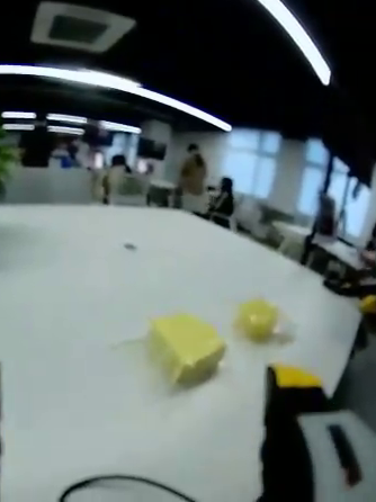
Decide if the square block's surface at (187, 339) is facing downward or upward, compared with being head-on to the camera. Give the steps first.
Normal (right, down, forward): x=0.23, y=-0.91, z=-0.34
Result: upward
